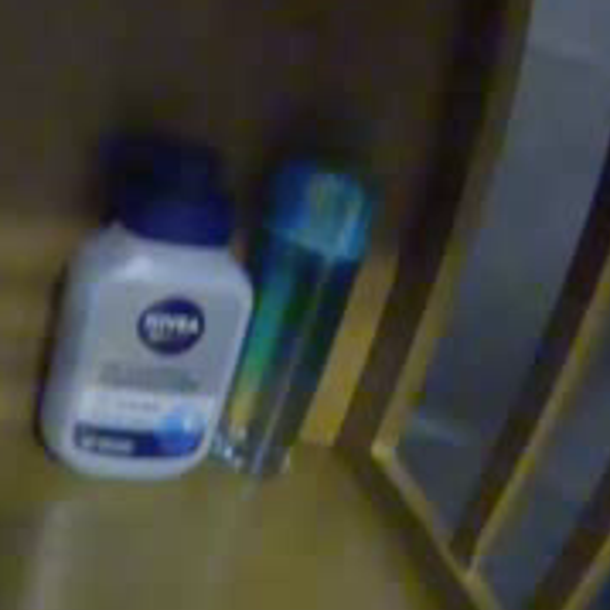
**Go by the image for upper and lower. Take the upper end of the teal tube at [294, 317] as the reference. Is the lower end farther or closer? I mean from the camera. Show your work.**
Ends: lower [247, 474]; upper [331, 161]
Axis, upper to lower (right, down, forward): (-0.25, 0.87, 0.41)
Result: Farther.

